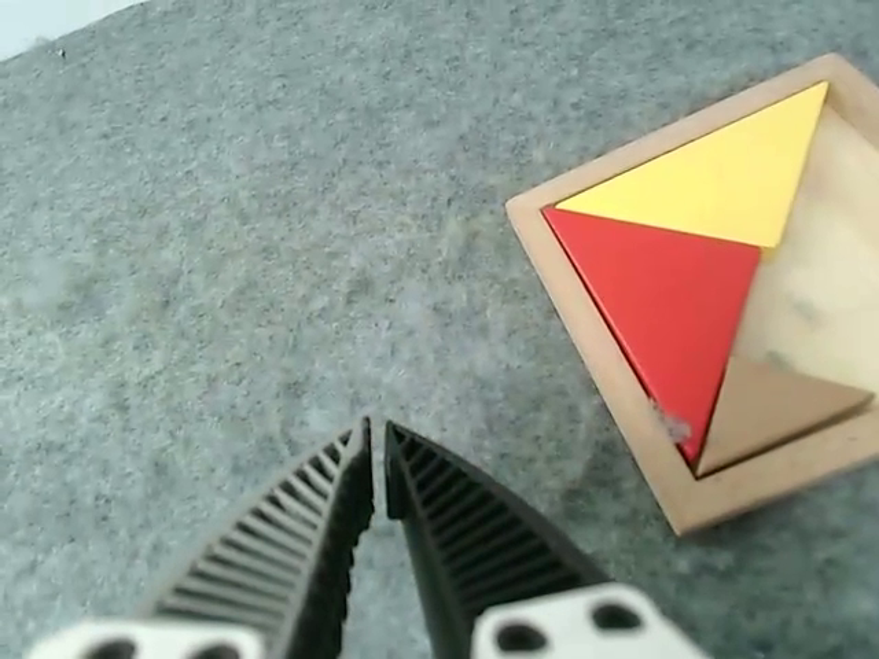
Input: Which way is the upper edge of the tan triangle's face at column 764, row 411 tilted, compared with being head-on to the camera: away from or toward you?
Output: Away from me
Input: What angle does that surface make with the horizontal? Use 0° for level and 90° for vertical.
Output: 2 degrees
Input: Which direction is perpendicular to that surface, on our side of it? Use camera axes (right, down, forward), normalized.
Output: x=-0.26, y=-0.45, z=-0.86
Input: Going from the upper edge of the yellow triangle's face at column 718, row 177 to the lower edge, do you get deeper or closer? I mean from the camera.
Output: Closer
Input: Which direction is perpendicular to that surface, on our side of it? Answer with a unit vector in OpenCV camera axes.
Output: x=-0.27, y=-0.48, z=-0.84
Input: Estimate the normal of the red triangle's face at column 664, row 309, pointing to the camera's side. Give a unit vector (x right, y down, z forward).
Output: x=-0.28, y=-0.47, z=-0.84
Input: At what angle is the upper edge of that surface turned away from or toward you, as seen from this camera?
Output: Away from me by 30 degrees
